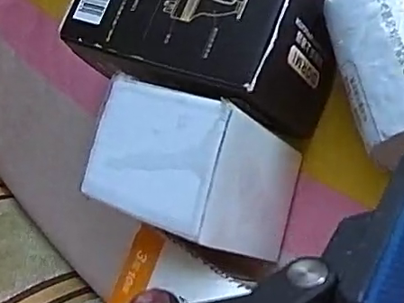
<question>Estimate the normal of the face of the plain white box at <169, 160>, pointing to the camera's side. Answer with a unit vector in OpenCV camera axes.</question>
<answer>(-0.56, -0.27, -0.79)</answer>
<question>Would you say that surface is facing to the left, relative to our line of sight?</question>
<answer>yes</answer>
